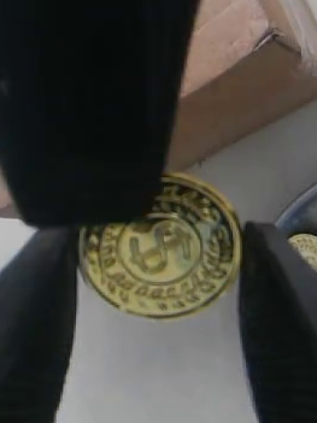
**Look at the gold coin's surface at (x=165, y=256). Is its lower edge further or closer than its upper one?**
Further

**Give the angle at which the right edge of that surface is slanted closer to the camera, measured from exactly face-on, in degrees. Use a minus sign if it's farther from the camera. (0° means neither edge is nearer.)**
2

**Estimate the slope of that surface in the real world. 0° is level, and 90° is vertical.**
39 deg

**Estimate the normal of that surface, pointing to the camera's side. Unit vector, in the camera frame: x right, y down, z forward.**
(-0.04, 0.42, -0.91)

